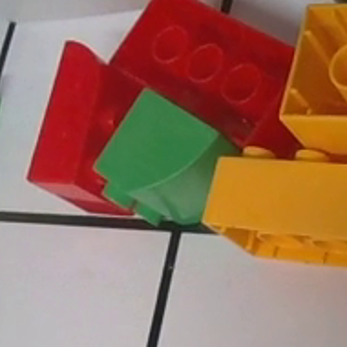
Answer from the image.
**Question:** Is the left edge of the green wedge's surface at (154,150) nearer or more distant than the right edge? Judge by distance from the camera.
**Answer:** more distant

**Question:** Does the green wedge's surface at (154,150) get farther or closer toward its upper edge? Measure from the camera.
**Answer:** farther

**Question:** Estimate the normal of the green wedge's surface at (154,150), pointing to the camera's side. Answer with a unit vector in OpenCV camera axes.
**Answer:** x=-0.53, y=-0.33, z=-0.78

